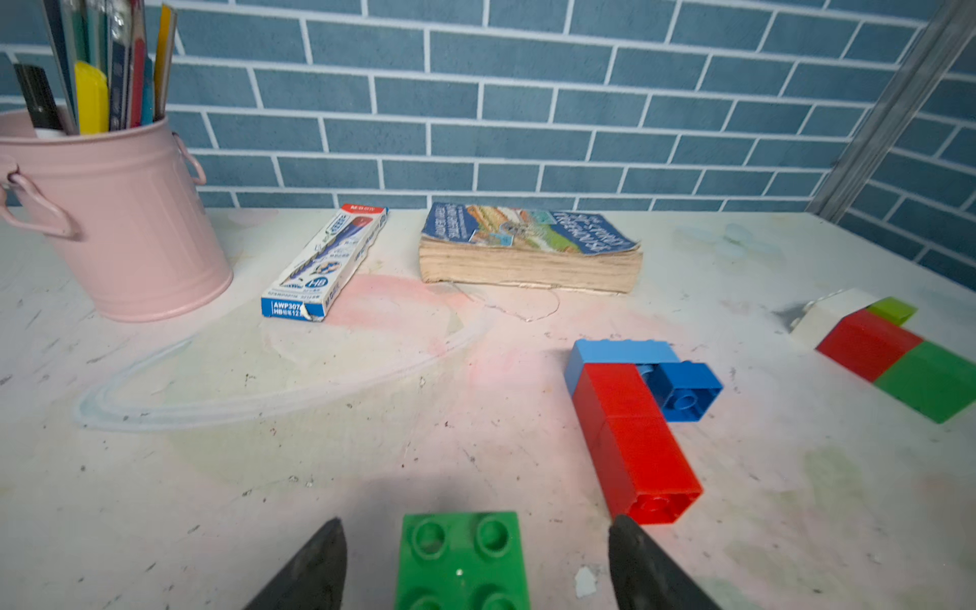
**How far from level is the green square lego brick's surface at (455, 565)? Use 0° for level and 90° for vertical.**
6°.

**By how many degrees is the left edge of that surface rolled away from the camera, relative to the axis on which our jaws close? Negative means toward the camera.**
-2

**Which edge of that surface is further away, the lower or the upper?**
The upper edge.

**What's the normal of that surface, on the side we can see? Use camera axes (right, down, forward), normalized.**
[0.05, -0.75, -0.66]

